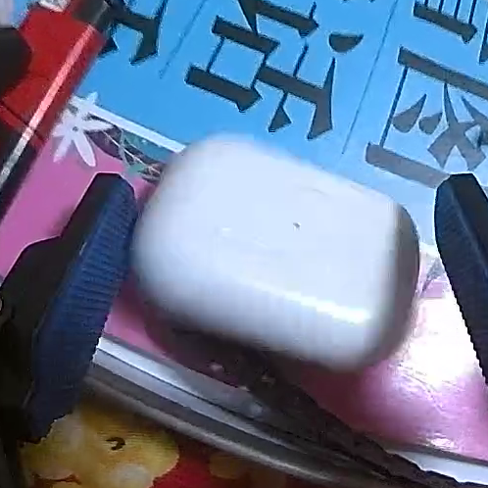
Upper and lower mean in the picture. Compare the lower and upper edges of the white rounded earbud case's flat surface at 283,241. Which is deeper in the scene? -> the upper edge
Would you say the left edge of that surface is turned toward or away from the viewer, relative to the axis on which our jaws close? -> toward the viewer
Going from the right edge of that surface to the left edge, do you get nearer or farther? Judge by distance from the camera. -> nearer
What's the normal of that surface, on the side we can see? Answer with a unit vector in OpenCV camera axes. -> (0.15, -0.36, -0.92)
